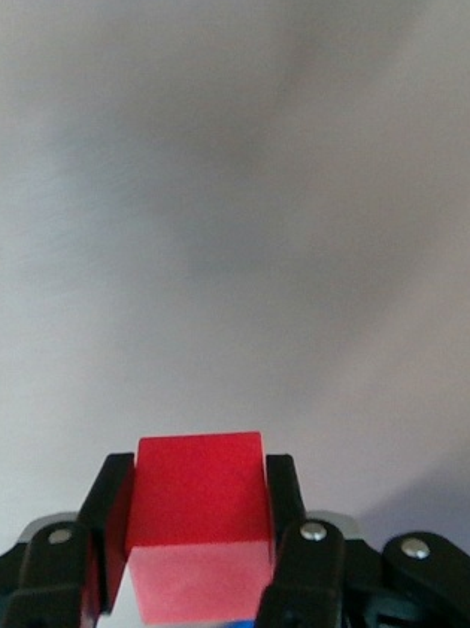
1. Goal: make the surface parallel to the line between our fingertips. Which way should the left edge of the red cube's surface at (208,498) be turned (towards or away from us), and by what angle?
Turn it towards us by 1°.
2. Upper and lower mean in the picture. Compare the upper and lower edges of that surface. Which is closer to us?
The lower edge.
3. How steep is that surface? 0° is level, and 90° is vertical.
78°.
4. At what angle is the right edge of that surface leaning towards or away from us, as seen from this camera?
Towards us by 5°.
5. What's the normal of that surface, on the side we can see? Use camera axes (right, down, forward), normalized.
[-0.03, -0.86, -0.51]
